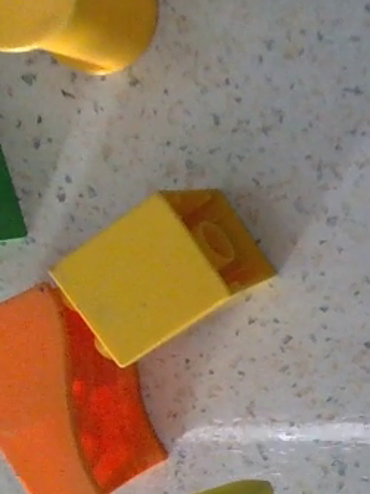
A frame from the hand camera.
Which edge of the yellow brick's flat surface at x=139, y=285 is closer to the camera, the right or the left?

Right

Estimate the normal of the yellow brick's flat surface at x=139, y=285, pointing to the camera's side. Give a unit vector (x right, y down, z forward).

x=-0.48, y=0.10, z=-0.87

